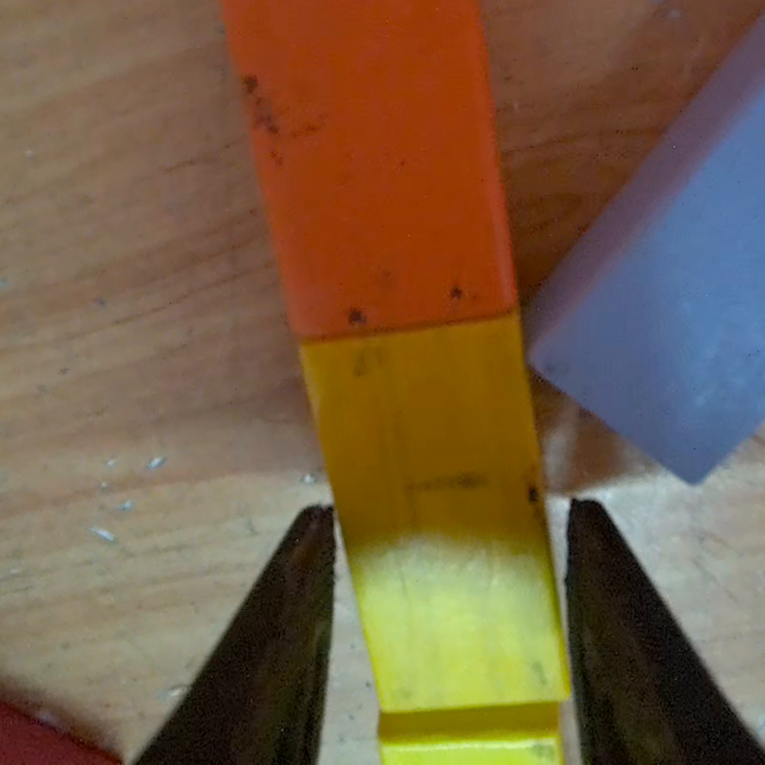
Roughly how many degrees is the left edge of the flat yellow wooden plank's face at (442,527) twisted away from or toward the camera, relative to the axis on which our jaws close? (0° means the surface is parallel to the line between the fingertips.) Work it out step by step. Normal (right, down, forward): x=-0.14, y=0.52, z=-0.84
Line between the fingertips: x=0.99, y=0.02, z=-0.11
Result: 2 deg away from the camera
